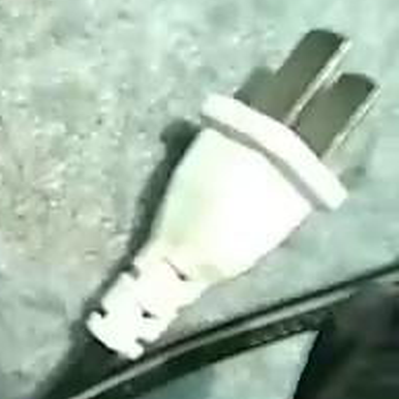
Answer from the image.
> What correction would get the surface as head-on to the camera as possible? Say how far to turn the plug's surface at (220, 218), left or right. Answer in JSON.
{"turn": "left", "degrees": 25}
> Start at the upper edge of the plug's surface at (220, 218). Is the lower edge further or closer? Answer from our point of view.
further
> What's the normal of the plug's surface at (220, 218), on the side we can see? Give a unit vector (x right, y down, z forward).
[0.39, 0.19, -0.90]
